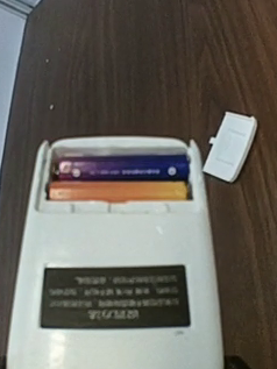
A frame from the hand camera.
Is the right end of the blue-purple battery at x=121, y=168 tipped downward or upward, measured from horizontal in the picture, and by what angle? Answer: 1° up
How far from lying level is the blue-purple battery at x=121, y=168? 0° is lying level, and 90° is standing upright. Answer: 48°
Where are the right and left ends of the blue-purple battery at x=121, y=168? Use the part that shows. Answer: x=189, y=167 and x=54, y=168
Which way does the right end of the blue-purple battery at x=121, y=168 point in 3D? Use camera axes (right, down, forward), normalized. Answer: [1.00, -0.01, 0.03]
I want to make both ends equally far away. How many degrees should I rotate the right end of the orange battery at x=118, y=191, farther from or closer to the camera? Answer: turn it 1° closer to the camera
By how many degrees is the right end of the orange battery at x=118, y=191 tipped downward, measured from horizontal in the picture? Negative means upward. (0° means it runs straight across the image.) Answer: 0
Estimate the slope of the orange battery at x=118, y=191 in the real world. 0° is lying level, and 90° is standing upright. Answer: 50°
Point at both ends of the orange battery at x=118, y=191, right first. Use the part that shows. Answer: x=186, y=191 and x=49, y=191
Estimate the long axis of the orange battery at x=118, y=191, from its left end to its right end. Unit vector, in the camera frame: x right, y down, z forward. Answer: [1.00, 0.00, 0.07]
